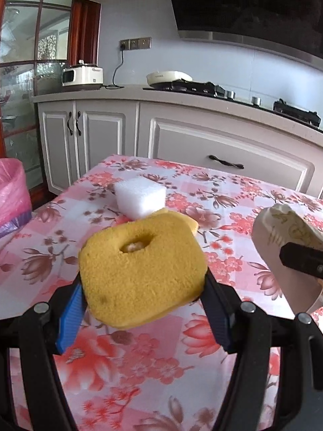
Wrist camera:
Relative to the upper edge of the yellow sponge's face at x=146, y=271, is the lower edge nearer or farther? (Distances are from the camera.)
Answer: nearer
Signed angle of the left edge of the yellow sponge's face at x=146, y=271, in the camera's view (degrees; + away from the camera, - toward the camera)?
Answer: -8
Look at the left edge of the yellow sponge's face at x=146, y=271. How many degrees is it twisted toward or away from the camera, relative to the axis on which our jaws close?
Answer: 6° toward
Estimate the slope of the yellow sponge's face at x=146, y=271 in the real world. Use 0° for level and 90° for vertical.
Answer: 19°
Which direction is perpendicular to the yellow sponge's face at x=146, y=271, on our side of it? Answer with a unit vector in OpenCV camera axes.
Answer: [0.18, -0.58, -0.79]
